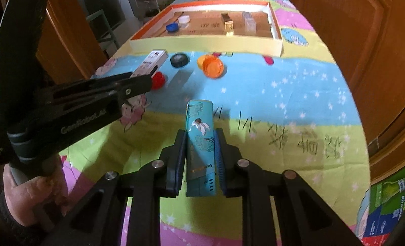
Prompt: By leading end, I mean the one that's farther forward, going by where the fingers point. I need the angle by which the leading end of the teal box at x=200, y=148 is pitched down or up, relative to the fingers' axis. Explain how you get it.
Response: Ends: upper x=200, y=99; lower x=200, y=196
Axis, lower to upper (right, down, forward): (-0.01, -0.89, 0.45)
Fingers: (-0.01, -0.43, 0.90)
Result: Up by 38°

